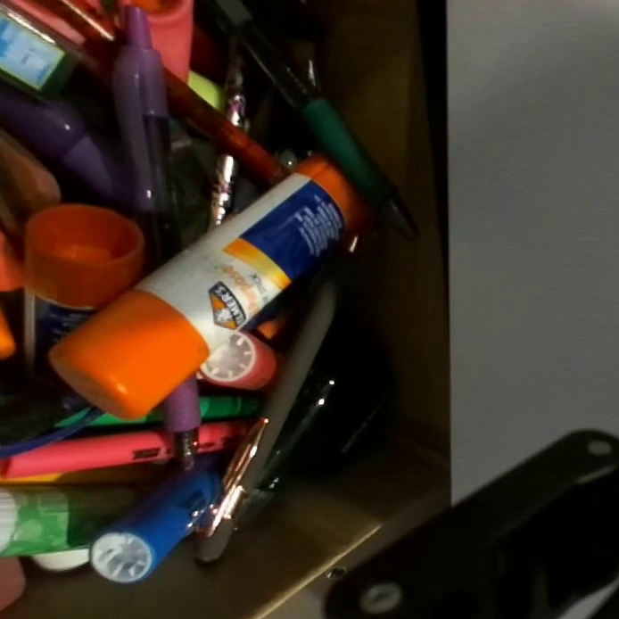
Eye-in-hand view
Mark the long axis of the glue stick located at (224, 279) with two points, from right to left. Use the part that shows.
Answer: (345, 178) and (84, 397)
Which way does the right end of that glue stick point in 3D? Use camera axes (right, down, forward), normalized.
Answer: (0.62, -0.66, 0.41)
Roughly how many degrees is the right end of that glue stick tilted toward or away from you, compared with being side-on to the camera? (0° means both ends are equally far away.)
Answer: 23° away from me
